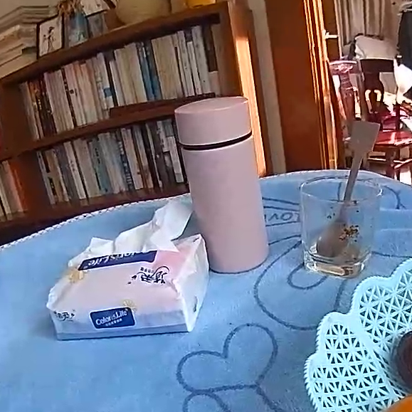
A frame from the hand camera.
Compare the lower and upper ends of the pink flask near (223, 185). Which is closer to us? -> The upper end.
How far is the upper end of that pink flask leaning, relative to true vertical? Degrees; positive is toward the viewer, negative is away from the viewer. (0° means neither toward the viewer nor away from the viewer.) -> 3
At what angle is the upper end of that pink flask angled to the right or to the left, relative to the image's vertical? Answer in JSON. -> {"direction": "left", "degrees": 11}
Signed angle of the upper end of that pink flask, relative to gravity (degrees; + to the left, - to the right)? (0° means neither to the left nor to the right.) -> 2
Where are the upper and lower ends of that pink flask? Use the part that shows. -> (208, 98) and (240, 271)
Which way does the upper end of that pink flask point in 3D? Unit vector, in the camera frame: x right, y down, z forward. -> (-0.20, -0.90, -0.39)
